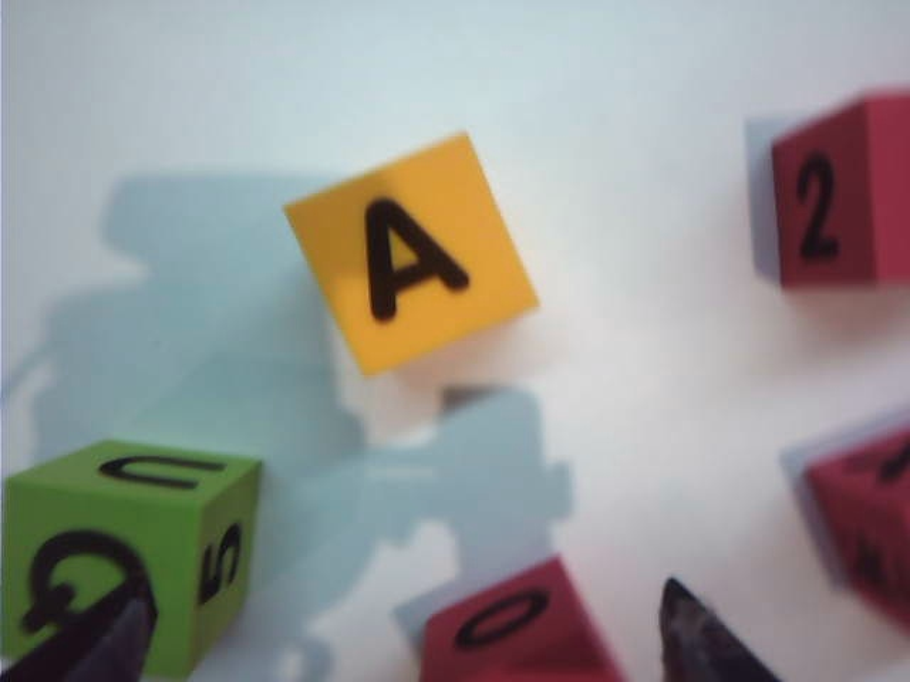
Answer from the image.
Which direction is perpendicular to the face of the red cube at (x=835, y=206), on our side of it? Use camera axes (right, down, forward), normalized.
x=-1.00, y=0.10, z=0.01
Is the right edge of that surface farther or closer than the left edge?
closer
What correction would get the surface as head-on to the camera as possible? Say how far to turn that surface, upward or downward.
turn it 5 degrees up
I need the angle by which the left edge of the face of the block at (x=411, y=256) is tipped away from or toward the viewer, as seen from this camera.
5 degrees away
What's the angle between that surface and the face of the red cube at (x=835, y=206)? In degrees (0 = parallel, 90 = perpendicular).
89 degrees
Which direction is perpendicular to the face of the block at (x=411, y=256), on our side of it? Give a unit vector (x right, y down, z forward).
x=-0.02, y=0.06, z=-1.00
